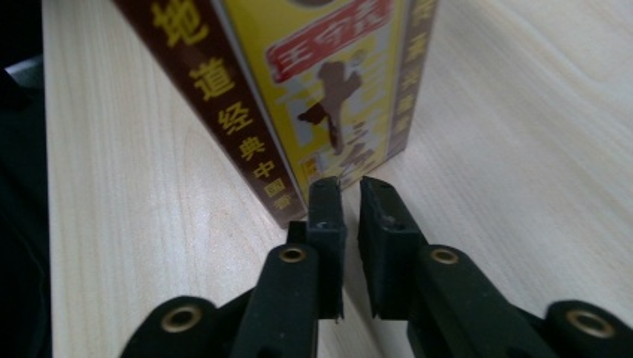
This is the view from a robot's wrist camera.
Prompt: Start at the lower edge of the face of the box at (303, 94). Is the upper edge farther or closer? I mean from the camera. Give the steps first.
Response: Normal (right, down, forward): [0.54, 0.71, -0.45]
Result: closer

